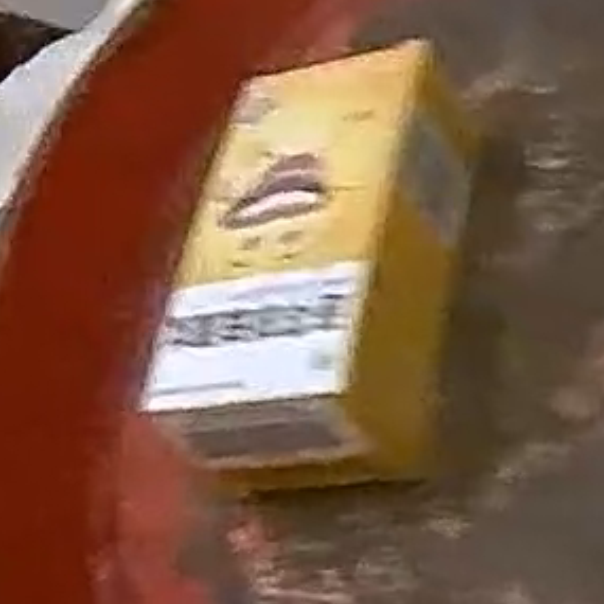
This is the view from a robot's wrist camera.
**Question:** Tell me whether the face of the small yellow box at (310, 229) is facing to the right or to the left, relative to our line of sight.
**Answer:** left

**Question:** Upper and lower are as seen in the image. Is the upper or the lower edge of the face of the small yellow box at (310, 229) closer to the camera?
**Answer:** lower

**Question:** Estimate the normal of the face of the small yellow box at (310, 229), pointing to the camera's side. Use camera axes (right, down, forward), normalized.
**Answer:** (-0.52, -0.57, -0.63)

